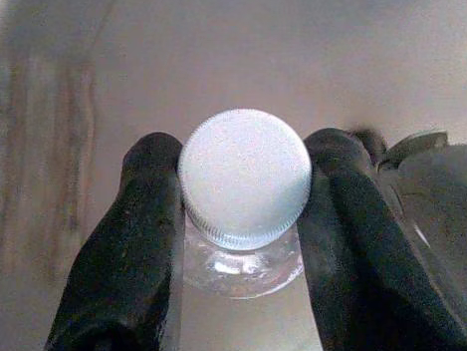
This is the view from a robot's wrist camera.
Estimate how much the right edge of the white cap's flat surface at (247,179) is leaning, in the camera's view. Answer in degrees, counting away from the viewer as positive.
5

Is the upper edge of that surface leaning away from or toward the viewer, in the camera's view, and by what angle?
7 deg away

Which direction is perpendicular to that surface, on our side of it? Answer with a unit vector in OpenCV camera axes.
(0.04, -0.14, -0.99)

